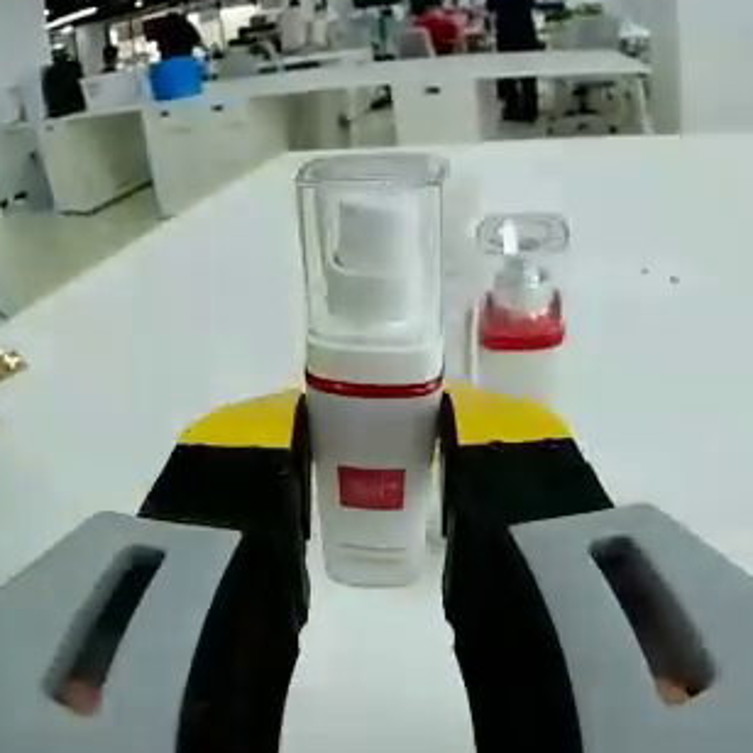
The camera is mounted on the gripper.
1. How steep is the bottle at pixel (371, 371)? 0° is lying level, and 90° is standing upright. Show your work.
Ends: upper (370, 152); lower (373, 585)
Axis, lower to upper (right, down, forward): (0.00, -0.83, -0.56)
Up: (-0.12, -0.78, -0.62)
Result: 82 deg
